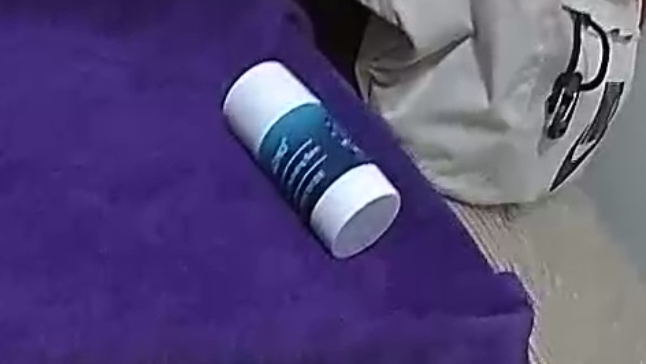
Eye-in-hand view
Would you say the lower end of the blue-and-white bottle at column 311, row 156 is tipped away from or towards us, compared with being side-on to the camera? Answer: towards
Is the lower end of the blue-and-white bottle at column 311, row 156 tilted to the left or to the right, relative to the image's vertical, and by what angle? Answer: right by 38°
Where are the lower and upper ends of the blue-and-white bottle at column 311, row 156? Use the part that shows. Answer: column 376, row 242 and column 242, row 74
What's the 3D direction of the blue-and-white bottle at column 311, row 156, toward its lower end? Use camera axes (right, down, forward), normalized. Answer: [0.57, 0.72, -0.40]
